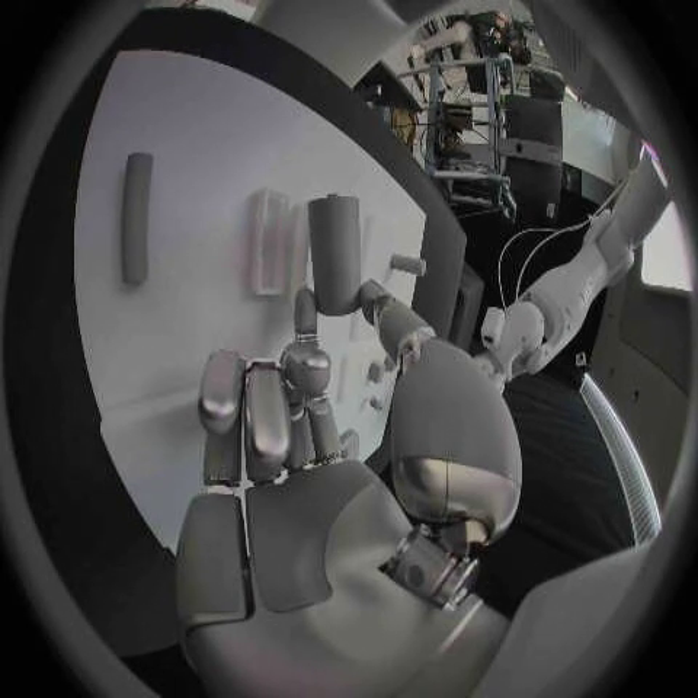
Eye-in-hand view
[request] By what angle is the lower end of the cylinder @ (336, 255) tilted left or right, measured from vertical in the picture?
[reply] Right by 2°
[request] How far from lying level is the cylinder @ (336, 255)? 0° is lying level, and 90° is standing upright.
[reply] 1°
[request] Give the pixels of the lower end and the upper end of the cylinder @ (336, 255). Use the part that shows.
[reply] (338, 315) and (334, 195)
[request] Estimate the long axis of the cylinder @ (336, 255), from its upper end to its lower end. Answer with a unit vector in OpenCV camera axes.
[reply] [0.02, 0.87, 0.49]
